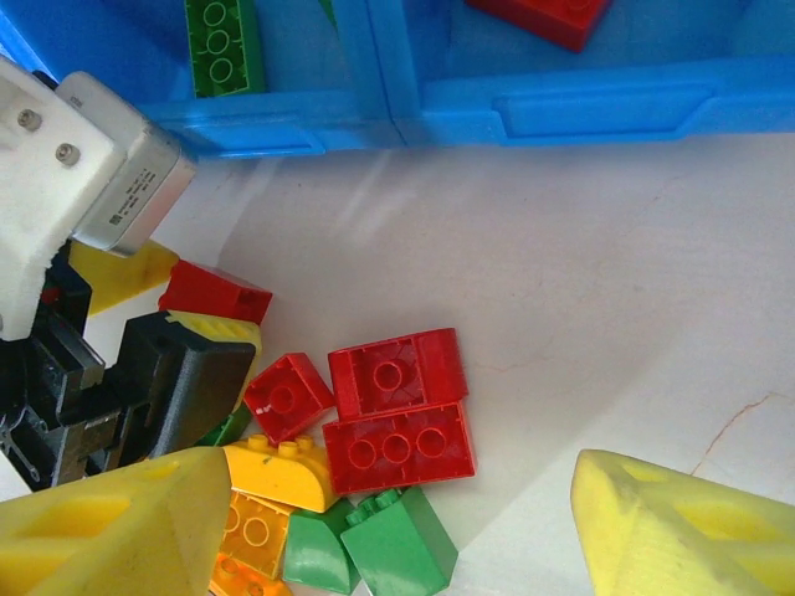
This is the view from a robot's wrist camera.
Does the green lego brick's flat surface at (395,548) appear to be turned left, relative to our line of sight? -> yes
